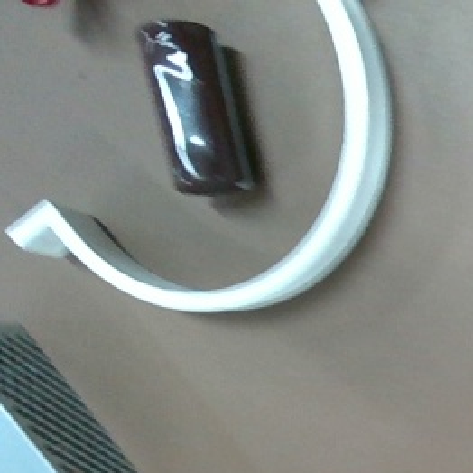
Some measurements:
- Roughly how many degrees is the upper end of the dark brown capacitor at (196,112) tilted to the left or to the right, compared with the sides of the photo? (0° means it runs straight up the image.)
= 12° left
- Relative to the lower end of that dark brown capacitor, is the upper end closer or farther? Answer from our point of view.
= farther
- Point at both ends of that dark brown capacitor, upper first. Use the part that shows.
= (177,21) and (213,194)
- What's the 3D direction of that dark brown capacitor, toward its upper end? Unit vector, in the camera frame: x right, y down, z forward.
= [-0.13, -0.98, 0.12]
